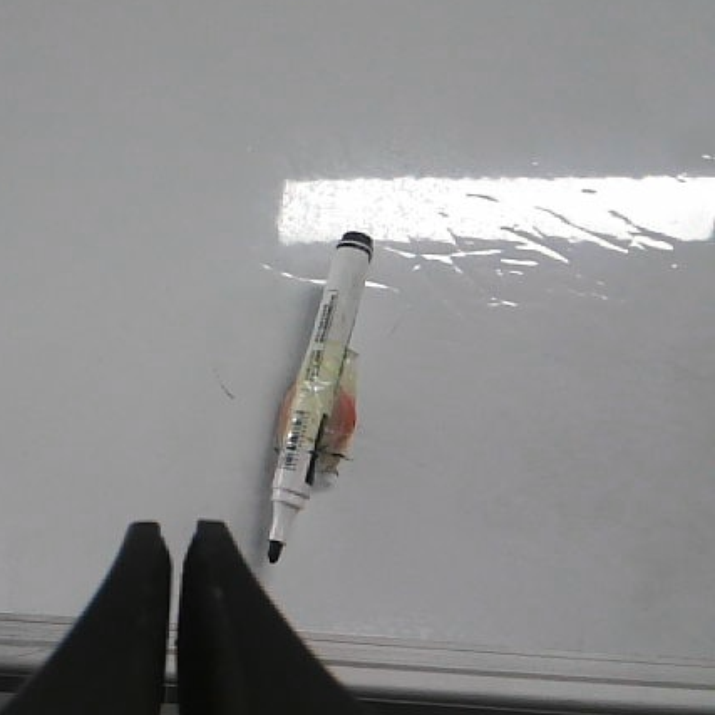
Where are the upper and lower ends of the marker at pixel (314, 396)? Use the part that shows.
(358, 232) and (269, 561)
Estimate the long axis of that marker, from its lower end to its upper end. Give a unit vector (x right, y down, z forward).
(0.23, -0.89, 0.39)
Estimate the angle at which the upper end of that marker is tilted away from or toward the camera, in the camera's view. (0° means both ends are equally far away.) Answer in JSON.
{"direction": "away", "degrees": 20}
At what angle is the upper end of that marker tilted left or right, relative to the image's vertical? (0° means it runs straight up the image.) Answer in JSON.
{"direction": "right", "degrees": 15}
